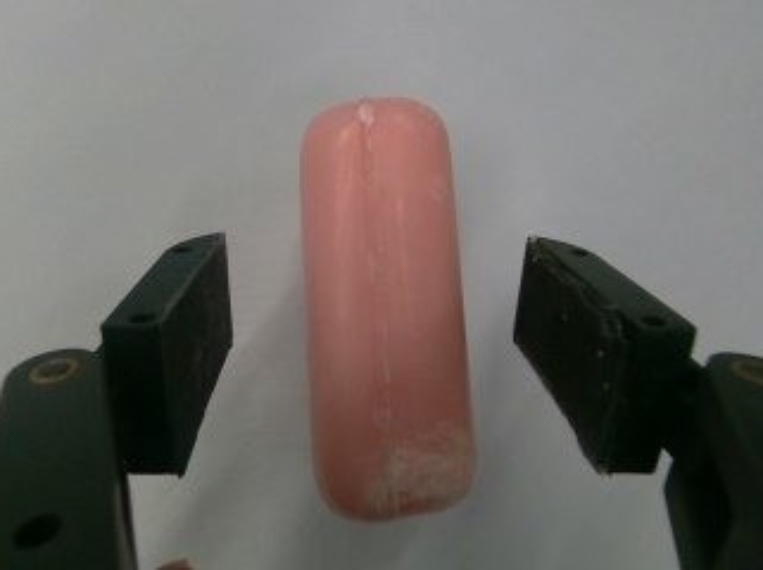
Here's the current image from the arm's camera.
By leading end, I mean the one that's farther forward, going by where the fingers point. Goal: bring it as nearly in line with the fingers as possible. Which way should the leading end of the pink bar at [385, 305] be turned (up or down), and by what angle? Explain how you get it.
Ends: upper [371, 100]; lower [399, 518]
Axis, lower to upper (right, down, forward): (-0.07, -0.99, 0.15)
Fingers: (-0.07, -0.30, 0.95)
Result: turn it 63 deg down

